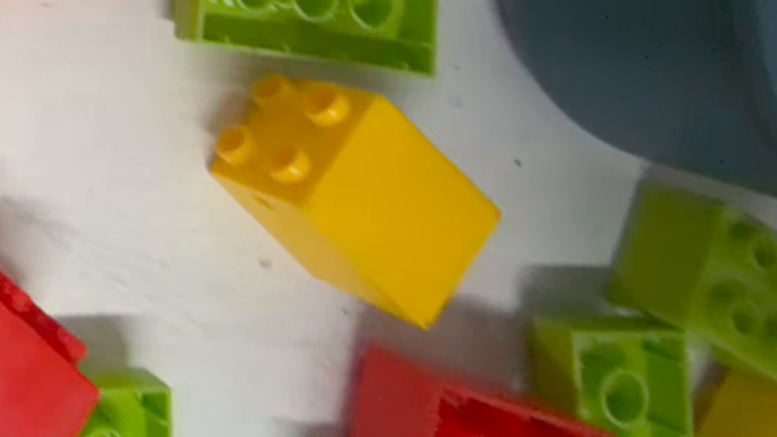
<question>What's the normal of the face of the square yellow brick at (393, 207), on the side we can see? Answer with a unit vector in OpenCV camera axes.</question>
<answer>[0.67, 0.20, -0.71]</answer>
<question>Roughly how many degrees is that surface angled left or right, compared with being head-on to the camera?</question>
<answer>right by 43°</answer>
